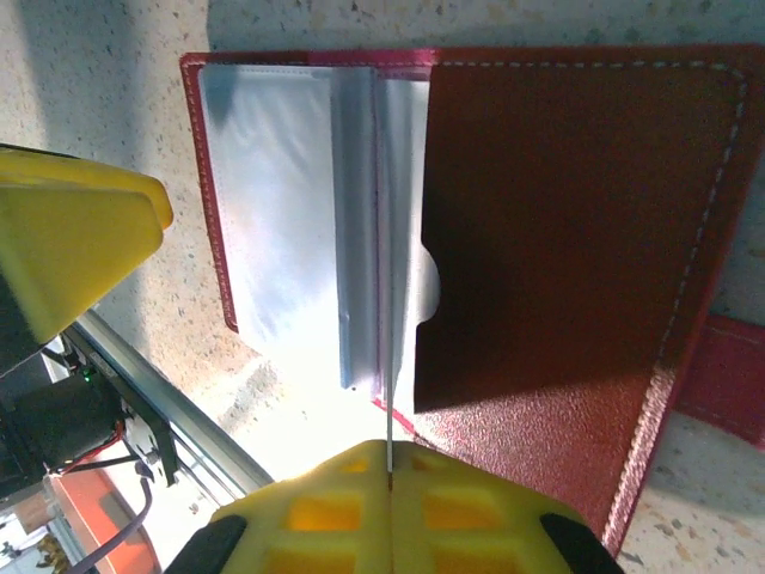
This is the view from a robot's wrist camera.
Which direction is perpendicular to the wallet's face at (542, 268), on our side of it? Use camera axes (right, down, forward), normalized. (-0.68, 0.31, -0.67)
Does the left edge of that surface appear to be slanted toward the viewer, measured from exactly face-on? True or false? false
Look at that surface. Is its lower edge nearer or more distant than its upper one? more distant
